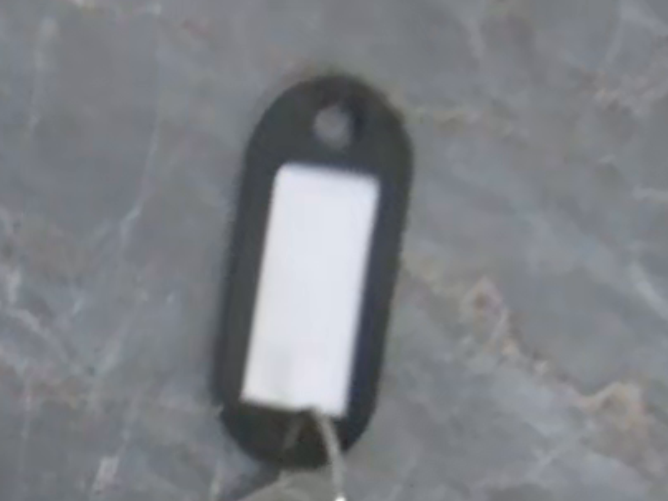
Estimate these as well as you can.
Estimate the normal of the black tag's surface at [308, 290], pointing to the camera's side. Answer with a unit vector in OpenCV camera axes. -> x=0.35, y=-0.32, z=-0.88
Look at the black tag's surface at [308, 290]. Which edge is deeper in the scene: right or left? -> Right
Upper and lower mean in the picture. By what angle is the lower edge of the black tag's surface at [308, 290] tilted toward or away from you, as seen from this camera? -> Toward by 18°
